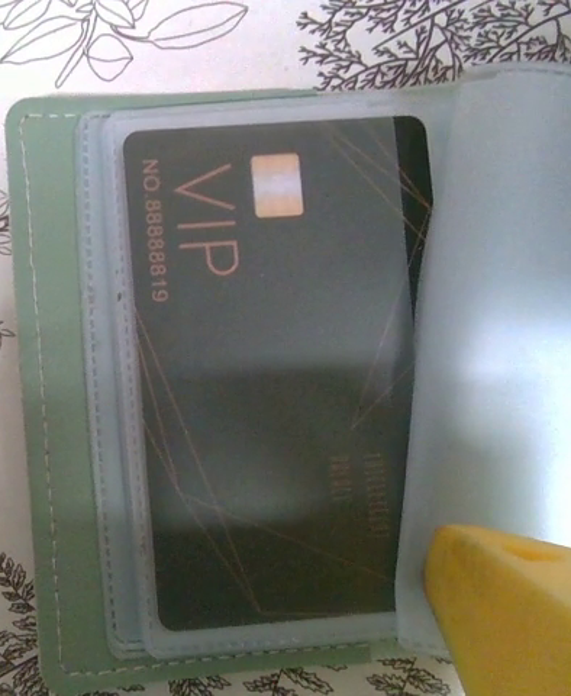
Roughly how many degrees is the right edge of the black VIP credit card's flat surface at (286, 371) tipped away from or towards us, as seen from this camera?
14 degrees away from us
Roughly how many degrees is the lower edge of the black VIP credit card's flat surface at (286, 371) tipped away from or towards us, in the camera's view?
1 degree towards us
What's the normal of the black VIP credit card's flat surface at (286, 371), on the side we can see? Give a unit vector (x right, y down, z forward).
[0.24, -0.05, -0.97]
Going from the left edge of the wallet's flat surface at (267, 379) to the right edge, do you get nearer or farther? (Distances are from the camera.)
farther
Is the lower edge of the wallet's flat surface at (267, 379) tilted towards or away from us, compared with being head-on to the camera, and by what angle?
0 degrees
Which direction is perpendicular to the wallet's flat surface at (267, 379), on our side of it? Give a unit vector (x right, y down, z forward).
[0.22, -0.05, -0.97]
